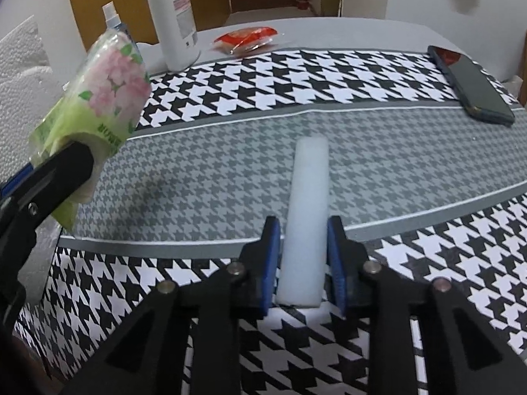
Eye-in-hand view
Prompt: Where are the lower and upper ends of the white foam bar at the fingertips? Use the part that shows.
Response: column 297, row 307 and column 315, row 136

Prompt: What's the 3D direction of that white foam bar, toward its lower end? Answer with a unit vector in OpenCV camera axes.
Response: x=-0.19, y=0.85, z=-0.48

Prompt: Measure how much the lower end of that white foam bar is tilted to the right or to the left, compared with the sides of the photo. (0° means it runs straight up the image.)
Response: Left by 6 deg.

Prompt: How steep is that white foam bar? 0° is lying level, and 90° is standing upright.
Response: 0 deg.

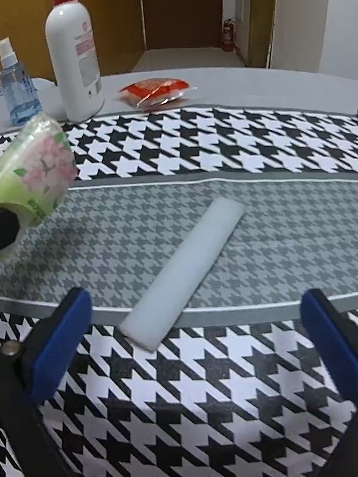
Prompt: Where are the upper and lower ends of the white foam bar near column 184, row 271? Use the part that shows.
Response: column 233, row 198 and column 135, row 343

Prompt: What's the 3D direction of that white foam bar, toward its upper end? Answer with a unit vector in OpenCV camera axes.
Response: x=0.53, y=-0.71, z=0.47

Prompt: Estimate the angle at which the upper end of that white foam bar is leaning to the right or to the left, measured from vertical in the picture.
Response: Right by 34 deg.

